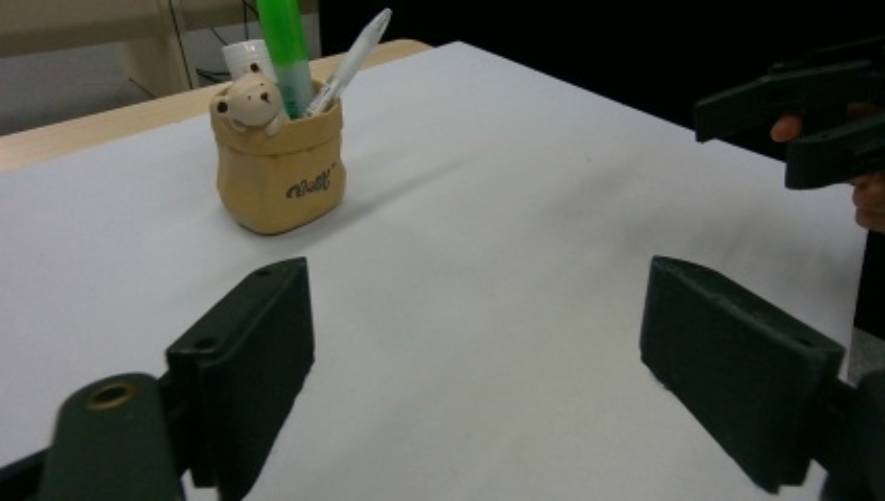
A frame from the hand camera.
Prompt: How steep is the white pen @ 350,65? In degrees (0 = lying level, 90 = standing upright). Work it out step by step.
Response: Ends: lower 312,117; upper 390,10
Axis, upper to lower (right, down, forward): (-0.58, 0.82, -0.04)
Up: (0.12, -0.74, -0.66)
Result: 40 degrees

